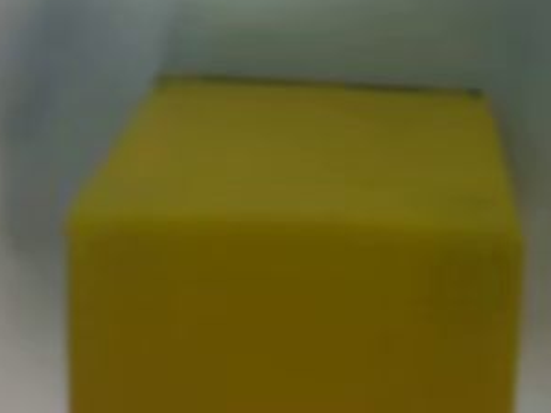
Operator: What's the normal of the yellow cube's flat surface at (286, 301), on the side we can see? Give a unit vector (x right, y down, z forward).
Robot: x=-0.06, y=0.31, z=-0.95
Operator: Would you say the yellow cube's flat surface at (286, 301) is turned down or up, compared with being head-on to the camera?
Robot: Down.
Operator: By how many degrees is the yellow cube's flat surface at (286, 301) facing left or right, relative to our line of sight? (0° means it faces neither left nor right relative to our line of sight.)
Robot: 3° left.
